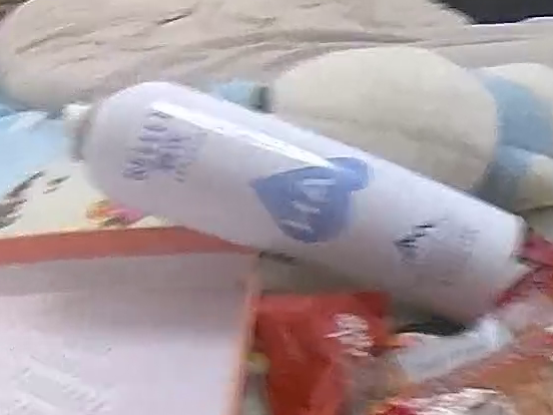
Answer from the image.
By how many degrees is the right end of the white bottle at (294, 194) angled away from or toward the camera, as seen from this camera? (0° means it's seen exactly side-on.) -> 4° toward the camera
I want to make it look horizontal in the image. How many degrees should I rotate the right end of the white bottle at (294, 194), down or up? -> turn it 20° up
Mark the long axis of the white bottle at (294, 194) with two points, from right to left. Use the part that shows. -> (515, 283) and (77, 123)
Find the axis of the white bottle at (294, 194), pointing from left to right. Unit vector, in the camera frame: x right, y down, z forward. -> [0.93, 0.37, -0.07]
